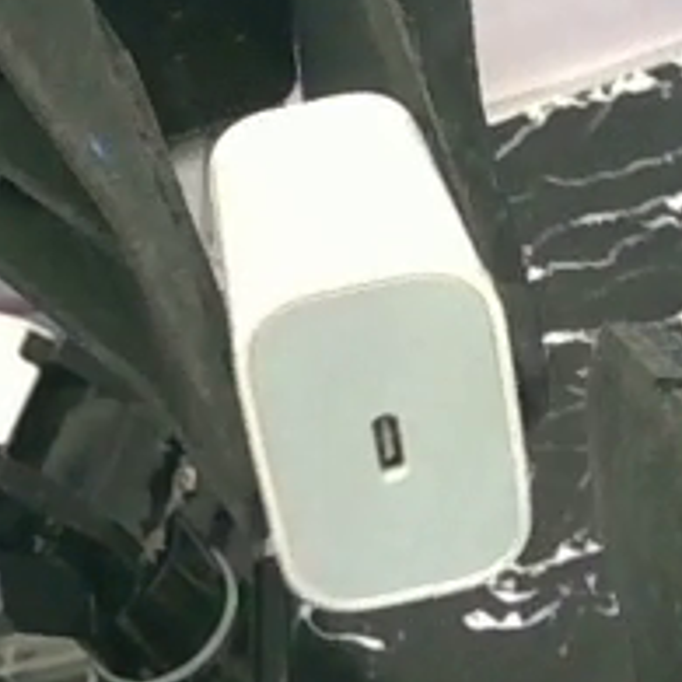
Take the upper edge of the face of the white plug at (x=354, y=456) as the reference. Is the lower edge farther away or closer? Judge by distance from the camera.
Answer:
farther away
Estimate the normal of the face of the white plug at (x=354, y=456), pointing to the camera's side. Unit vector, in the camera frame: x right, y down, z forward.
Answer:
(0.11, 0.52, -0.84)
